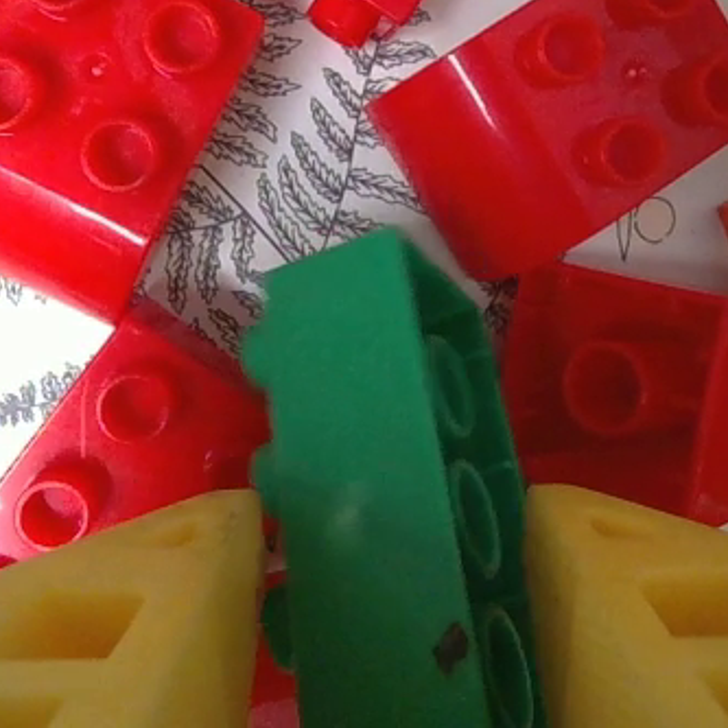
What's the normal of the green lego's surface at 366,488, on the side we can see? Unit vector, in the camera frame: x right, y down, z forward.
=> x=-0.38, y=-0.20, z=-0.90
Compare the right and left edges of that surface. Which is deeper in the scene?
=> the left edge
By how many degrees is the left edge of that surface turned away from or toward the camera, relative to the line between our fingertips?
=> away from the camera by 21°
